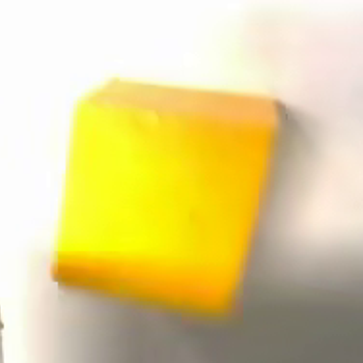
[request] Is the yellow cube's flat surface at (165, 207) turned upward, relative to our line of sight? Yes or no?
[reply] No
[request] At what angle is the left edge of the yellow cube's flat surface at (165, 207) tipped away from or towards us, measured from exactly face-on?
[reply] 5° away from us
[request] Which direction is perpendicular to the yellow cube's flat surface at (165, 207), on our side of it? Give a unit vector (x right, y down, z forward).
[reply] (-0.07, 0.19, -0.98)
